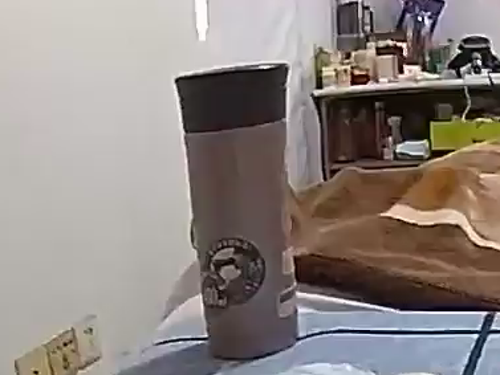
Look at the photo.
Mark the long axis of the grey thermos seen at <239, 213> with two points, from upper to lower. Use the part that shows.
<233, 66> and <251, 360>
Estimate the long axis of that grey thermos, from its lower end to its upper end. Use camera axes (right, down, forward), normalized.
x=-0.08, y=-0.99, z=-0.12
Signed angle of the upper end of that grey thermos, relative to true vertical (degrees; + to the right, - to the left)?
2
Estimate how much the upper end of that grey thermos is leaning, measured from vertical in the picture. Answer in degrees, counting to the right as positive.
-3
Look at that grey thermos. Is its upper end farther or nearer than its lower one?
Nearer
